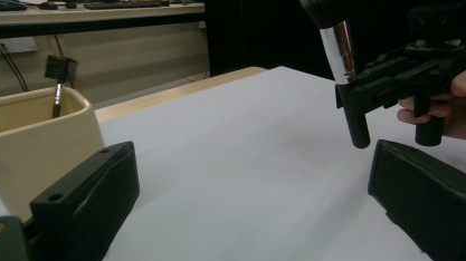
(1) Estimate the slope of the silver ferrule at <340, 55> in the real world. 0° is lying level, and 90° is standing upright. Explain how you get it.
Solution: Ends: upper <332, 25>; lower <347, 84>
Axis, lower to upper (right, down, forward): (-0.44, -0.75, -0.50)
Up: (0.03, -0.86, -0.51)
Result: 62 degrees
